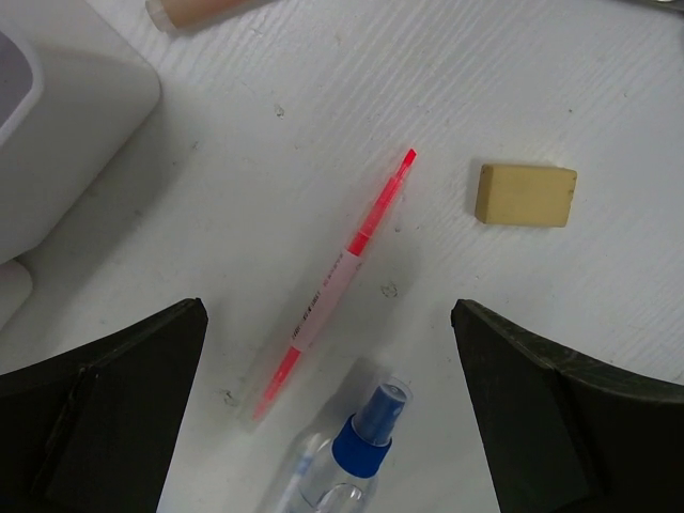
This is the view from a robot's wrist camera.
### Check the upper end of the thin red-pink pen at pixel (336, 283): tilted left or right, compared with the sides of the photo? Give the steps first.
Ends: upper (414, 150); lower (255, 420)
Result: right

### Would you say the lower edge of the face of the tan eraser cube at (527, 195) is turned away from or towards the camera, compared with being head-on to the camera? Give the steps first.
Normal (right, down, forward): [0.00, 0.32, -0.95]
Result: away

